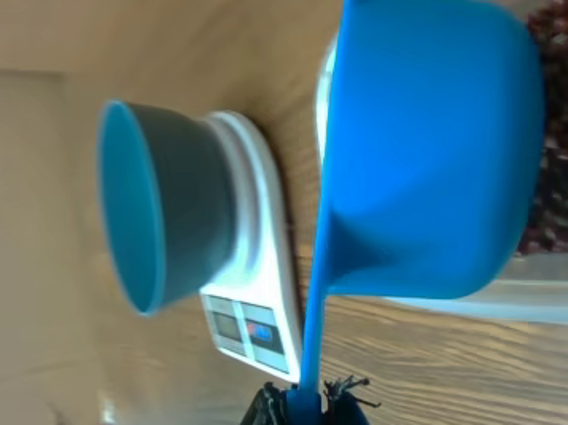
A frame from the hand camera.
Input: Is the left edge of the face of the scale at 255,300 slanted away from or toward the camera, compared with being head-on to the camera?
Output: Away from the camera.
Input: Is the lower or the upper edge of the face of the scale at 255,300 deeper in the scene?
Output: The lower edge.
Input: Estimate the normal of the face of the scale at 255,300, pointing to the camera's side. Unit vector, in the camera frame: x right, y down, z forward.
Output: x=-0.84, y=0.20, z=-0.51
